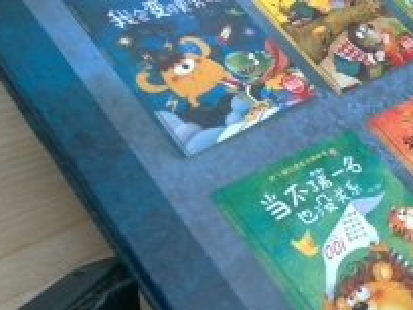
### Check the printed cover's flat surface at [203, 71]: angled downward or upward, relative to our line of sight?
upward

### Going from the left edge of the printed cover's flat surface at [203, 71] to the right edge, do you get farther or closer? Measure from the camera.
farther

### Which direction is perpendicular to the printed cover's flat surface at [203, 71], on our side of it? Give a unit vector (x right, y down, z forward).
(0.10, -0.62, -0.78)

